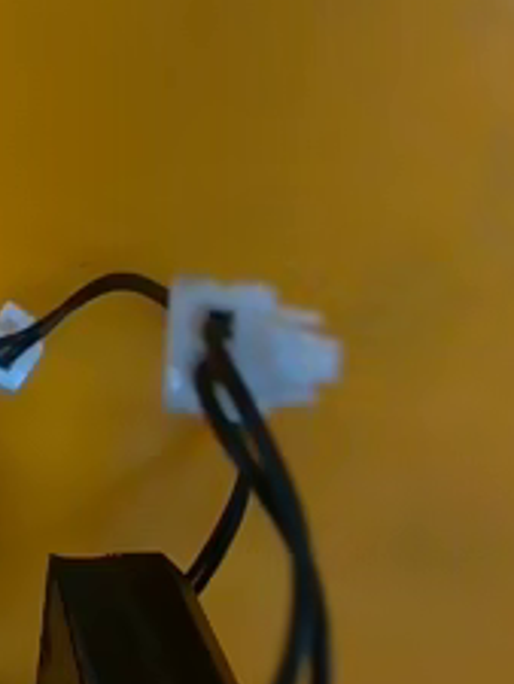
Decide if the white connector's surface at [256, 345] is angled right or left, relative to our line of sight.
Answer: right
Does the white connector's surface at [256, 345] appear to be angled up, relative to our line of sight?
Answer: no
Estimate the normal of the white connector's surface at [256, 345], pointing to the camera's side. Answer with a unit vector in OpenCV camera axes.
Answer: x=0.34, y=0.55, z=-0.77
